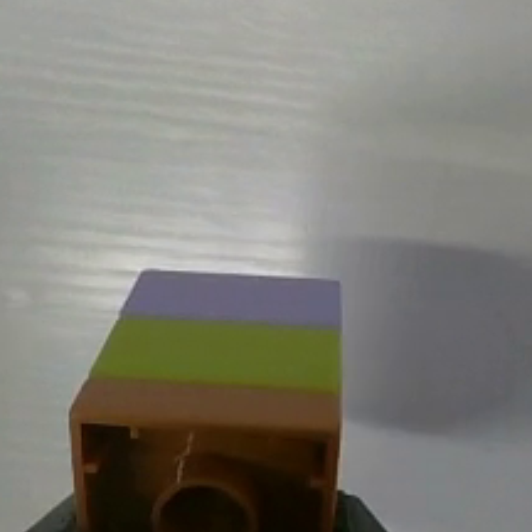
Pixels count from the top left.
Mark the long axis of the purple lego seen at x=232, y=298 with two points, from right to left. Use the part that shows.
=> x=342, y=307 and x=123, y=290
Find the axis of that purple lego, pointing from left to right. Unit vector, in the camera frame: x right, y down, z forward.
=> x=0.99, y=0.07, z=-0.14
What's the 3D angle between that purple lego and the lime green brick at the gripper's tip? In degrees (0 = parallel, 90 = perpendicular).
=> 2°
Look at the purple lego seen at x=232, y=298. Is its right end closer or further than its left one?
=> Closer
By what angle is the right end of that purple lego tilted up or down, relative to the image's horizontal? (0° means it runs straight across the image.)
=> Down by 4°
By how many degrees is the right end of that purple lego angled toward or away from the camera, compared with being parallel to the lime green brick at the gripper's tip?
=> Toward by 1°
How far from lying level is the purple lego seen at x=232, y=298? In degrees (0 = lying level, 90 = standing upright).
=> 7°
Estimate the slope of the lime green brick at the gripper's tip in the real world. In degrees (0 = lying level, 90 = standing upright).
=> 8°
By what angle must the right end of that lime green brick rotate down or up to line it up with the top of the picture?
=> Turn it up by 3°
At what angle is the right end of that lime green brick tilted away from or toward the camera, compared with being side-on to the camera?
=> Toward by 10°
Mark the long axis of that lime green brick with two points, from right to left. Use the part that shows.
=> x=340, y=360 and x=93, y=345
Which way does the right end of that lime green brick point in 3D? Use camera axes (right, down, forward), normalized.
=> x=0.99, y=0.05, z=-0.12
